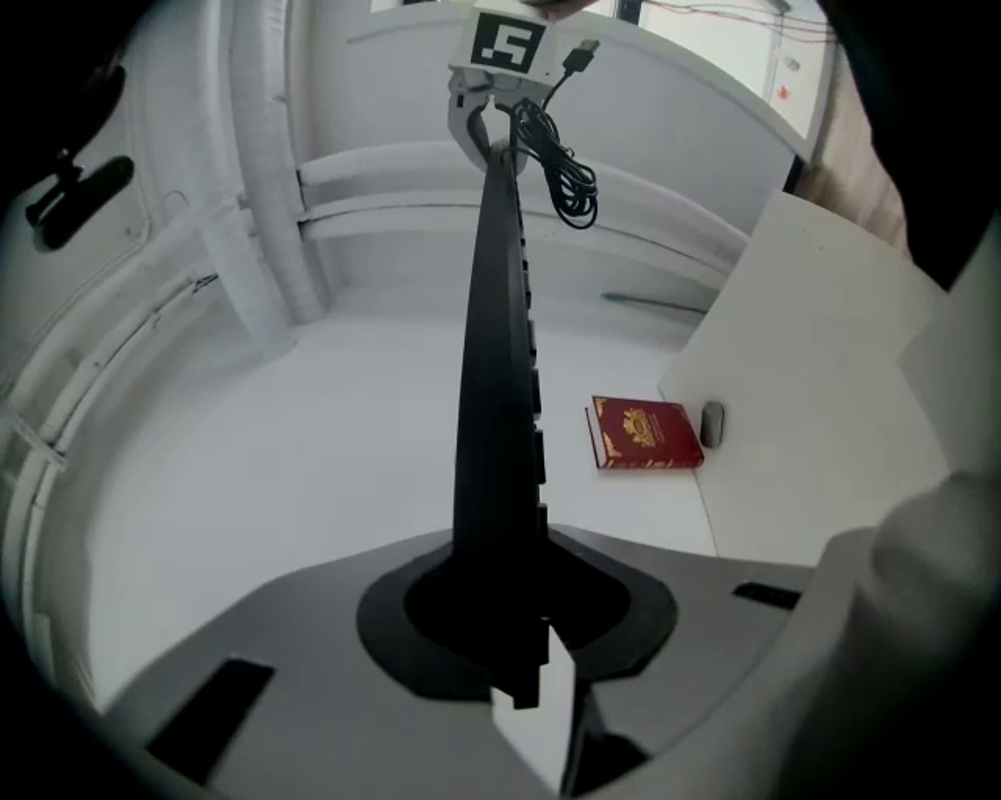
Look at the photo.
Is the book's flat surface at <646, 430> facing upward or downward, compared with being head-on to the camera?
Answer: upward
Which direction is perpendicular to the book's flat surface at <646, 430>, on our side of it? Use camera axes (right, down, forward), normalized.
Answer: (0.03, -0.58, -0.81)
